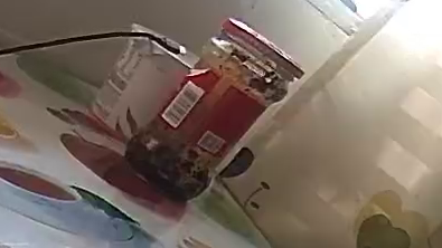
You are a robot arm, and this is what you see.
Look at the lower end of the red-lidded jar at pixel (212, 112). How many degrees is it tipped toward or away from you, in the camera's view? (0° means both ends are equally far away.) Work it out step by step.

Ends: lower (153, 183); upper (273, 43)
Axis, upper to lower (right, down, forward): [-0.62, 0.78, 0.13]
Result: 7 degrees away

